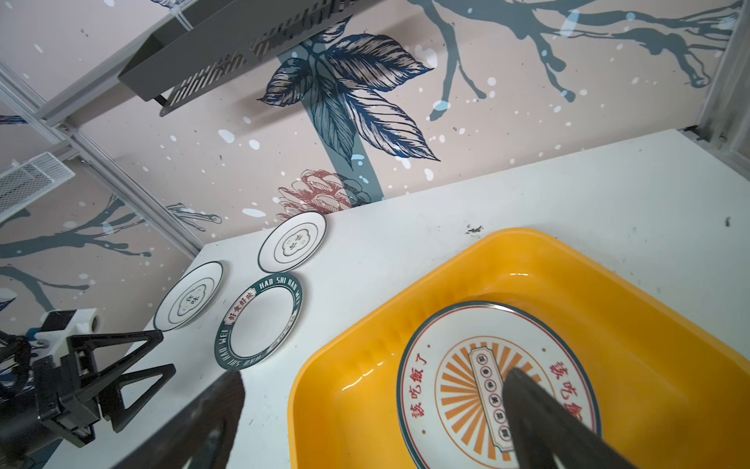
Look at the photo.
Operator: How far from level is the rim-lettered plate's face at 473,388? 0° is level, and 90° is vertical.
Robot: 1°
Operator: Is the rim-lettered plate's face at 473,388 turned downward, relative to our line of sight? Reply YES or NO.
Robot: NO
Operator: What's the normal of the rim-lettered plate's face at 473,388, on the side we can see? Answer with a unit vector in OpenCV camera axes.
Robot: [-0.37, -0.68, -0.63]
